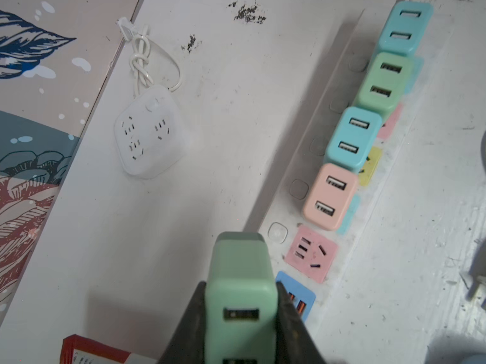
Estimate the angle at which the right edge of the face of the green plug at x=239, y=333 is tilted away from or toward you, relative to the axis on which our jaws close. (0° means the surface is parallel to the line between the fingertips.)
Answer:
toward by 1 degree
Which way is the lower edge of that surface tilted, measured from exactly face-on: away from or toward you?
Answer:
away
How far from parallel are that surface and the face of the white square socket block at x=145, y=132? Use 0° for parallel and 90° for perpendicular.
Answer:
26 degrees
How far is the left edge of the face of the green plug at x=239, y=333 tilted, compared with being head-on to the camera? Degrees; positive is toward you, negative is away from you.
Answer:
0
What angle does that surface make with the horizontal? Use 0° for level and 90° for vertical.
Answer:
26 degrees
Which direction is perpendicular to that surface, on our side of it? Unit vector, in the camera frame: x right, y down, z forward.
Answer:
[0.01, 0.14, -0.99]
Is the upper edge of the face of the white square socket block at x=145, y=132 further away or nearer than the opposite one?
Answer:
further away
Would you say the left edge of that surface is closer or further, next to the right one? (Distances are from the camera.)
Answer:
further
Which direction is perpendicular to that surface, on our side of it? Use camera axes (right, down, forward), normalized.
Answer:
[-0.31, -0.16, -0.94]
